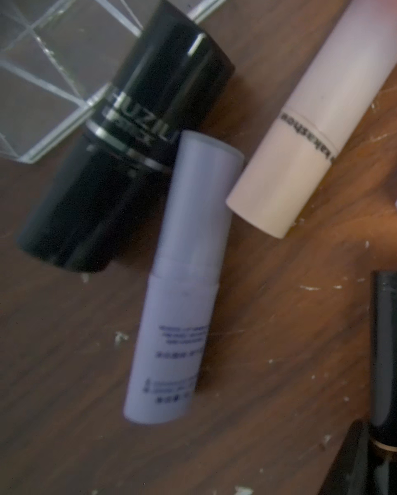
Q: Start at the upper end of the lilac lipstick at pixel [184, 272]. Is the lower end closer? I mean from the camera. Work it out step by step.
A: Ends: lower [151, 424]; upper [214, 138]
Axis, upper to lower (right, down, forward): (-0.21, 0.97, 0.14)
Result: no
